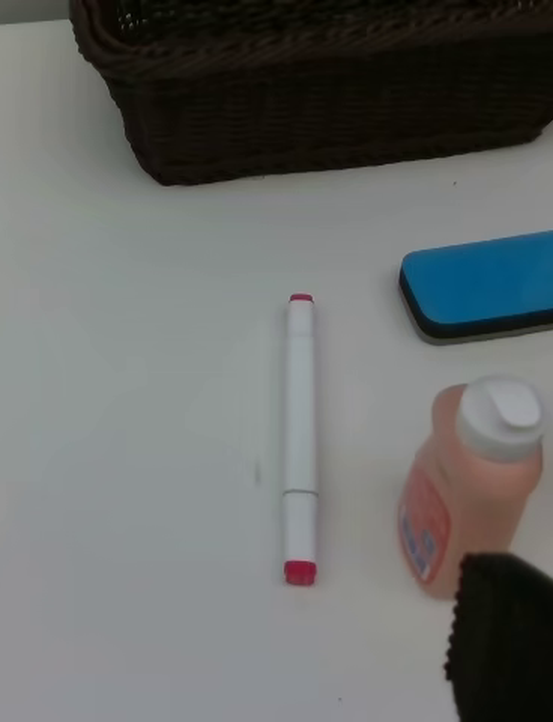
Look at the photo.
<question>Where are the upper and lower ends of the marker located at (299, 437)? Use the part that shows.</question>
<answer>(300, 294) and (299, 585)</answer>
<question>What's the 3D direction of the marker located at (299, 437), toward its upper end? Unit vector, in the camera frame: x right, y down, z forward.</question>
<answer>[0.02, -0.77, 0.64]</answer>
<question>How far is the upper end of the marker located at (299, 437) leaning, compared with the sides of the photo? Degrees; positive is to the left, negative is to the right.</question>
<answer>0</answer>
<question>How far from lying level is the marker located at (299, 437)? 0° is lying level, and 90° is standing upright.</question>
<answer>1 deg.</answer>
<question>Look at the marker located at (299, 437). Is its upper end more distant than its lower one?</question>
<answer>Yes.</answer>
